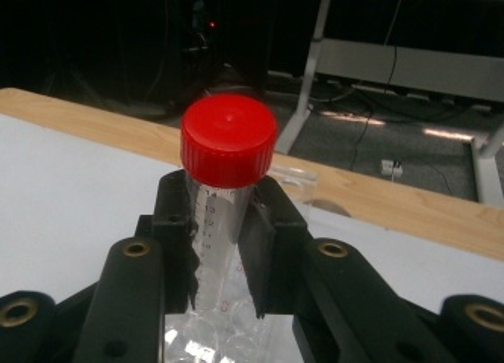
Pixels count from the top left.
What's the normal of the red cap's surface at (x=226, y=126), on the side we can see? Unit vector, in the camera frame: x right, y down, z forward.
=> x=0.13, y=-0.63, z=-0.77
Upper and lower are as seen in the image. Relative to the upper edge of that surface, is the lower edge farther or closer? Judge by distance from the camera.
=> Closer
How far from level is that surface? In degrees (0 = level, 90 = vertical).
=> 11 degrees
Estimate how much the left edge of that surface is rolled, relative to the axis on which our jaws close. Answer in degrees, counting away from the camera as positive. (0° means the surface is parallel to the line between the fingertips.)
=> 2
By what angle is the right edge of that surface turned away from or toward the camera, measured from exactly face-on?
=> 6 degrees away
